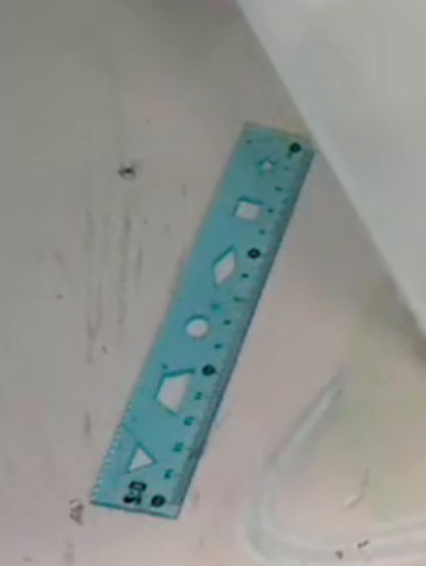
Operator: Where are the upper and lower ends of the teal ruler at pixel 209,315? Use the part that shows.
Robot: 282,130 and 131,514
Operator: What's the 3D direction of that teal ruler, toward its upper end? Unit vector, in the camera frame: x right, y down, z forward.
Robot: x=0.31, y=-0.88, z=0.36
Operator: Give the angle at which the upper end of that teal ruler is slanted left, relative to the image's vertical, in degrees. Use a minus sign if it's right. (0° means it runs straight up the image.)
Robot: -21
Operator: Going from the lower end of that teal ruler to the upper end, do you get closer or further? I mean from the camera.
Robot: Further.
